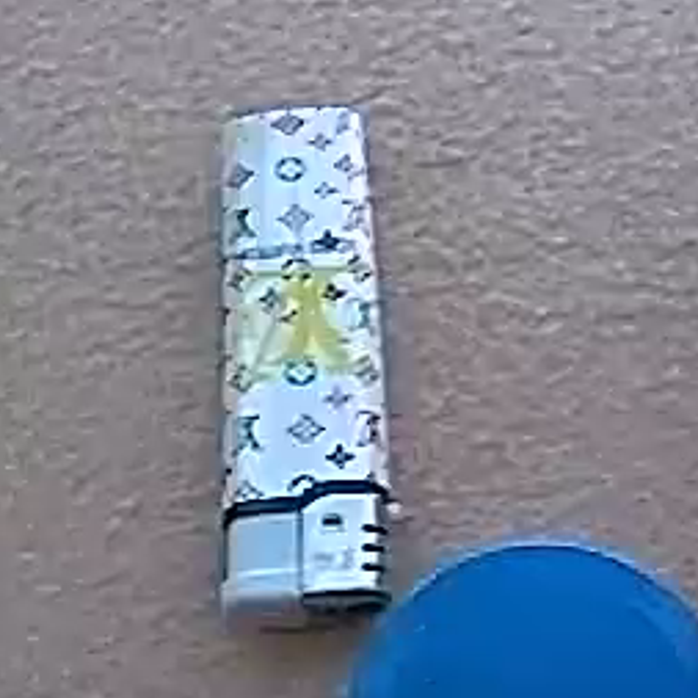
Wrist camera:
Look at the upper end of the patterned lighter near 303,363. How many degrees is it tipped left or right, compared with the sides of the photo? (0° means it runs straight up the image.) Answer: Left by 3 deg
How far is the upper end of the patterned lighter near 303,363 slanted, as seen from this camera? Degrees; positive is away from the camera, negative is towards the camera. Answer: 32
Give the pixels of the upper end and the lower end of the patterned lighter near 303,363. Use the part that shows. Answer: 286,107 and 311,620
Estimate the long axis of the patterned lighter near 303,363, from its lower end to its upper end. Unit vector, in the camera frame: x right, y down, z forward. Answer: x=-0.05, y=-0.85, z=0.52
